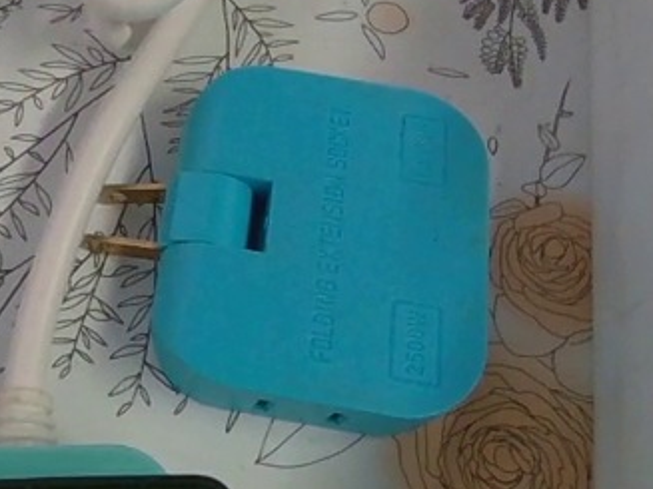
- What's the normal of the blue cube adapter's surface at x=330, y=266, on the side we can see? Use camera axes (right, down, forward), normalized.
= [0.25, -0.39, -0.89]
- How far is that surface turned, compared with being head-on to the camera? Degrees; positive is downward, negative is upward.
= -23
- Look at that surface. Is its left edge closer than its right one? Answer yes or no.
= yes
